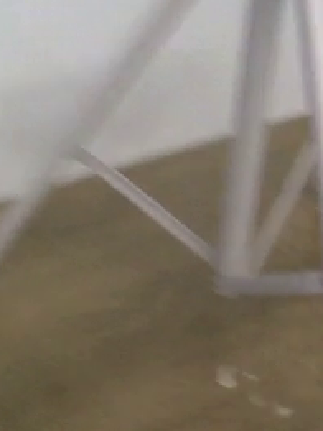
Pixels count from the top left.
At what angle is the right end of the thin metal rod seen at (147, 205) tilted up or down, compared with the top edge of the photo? 39° down
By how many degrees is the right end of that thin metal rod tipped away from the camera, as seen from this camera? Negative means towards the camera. 17
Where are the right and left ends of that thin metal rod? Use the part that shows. (213, 258) and (78, 149)
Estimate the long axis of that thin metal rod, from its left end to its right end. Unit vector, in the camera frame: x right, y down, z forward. x=0.75, y=0.59, z=0.31
